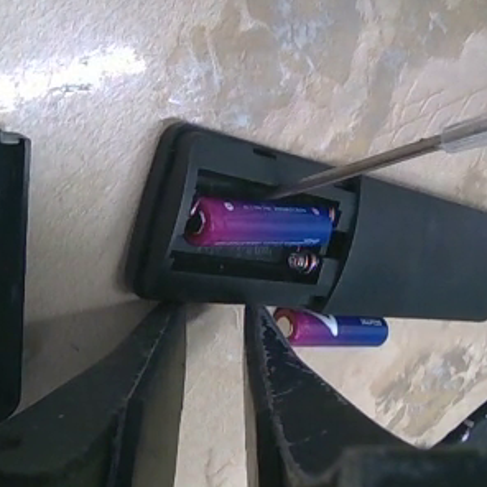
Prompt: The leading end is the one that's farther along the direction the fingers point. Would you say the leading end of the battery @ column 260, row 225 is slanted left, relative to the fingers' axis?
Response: no

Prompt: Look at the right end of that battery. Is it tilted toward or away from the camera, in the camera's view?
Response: away

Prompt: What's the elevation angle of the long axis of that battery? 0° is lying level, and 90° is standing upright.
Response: 3 degrees

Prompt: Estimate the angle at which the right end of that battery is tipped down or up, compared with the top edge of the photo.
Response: 3 degrees down

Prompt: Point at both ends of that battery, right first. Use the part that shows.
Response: column 335, row 229 and column 185, row 220

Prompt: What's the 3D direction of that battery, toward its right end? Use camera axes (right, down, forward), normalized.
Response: (0.79, 0.03, 0.62)

